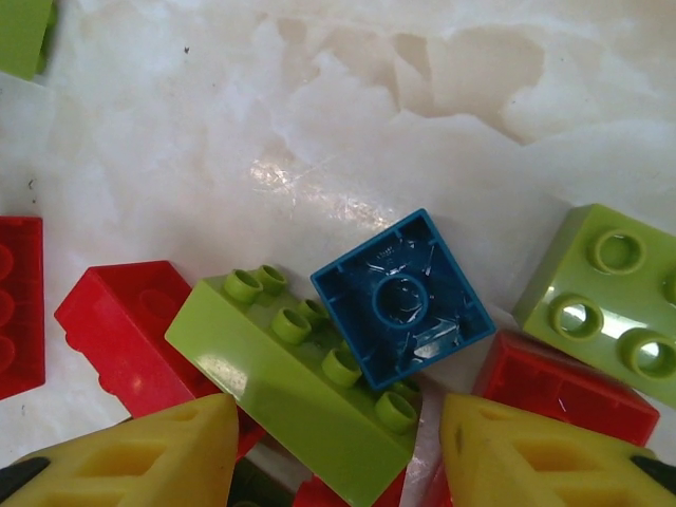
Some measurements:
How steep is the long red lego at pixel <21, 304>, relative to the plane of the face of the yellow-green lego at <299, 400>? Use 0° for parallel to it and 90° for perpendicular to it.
1 degree

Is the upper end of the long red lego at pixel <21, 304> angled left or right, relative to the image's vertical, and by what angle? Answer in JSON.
{"direction": "left", "degrees": 1}

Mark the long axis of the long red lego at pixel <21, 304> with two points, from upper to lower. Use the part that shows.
<20, 217> and <22, 395>

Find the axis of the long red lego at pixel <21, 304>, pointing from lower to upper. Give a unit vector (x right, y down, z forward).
(0.03, -1.00, -0.04)

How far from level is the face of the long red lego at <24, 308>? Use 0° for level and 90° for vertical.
85 degrees

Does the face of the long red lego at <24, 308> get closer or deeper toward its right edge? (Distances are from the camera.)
deeper

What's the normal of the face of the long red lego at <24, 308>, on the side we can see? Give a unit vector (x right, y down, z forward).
(0.94, 0.04, -0.35)

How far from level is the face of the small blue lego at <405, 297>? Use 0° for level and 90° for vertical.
5 degrees

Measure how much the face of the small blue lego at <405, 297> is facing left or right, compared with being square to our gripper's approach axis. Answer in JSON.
{"direction": "left", "degrees": 12}

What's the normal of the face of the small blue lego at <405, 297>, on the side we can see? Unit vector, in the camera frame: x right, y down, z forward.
(-0.19, 0.01, -0.98)

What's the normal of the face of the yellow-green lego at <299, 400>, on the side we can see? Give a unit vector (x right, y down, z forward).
(-0.25, 0.02, -0.97)

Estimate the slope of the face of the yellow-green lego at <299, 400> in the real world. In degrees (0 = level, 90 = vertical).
2 degrees

